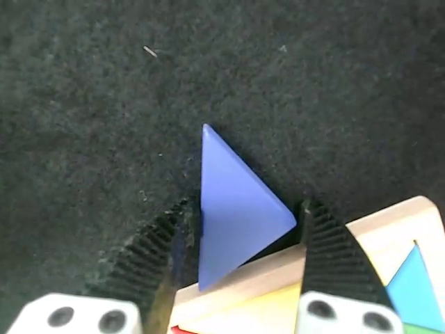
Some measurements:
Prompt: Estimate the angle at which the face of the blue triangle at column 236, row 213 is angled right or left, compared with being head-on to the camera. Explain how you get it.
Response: Normal (right, down, forward): (-0.08, 0.31, -0.95)
Result: left by 2°

